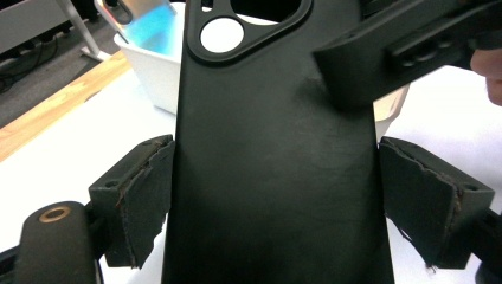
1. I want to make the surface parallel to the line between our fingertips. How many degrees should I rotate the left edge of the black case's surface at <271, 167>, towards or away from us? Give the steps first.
Normal (right, down, forward): (-0.01, -0.19, -0.98)
Line between the fingertips: (1.00, 0.00, 0.00)
Result: 0°.
